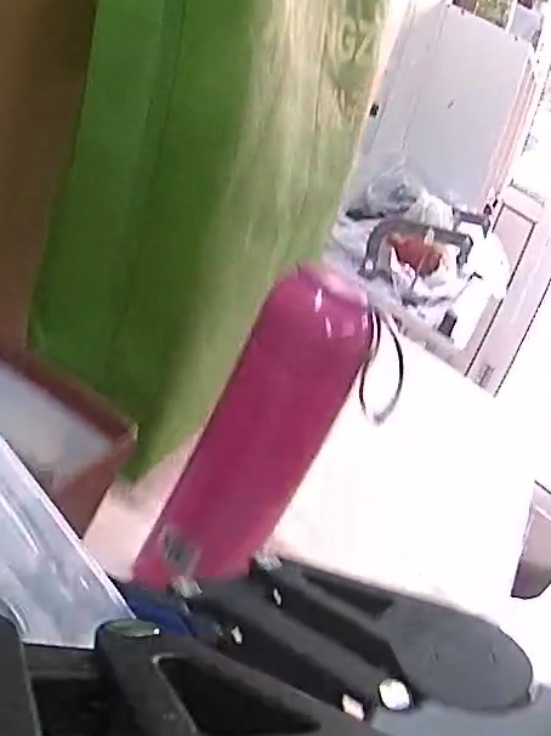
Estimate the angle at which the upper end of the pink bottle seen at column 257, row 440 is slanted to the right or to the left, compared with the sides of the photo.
29 degrees to the right.
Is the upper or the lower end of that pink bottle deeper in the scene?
The lower end.
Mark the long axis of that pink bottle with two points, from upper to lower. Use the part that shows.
column 340, row 274 and column 162, row 598
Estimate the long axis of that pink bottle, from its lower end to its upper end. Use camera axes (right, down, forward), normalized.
(0.46, -0.85, -0.27)
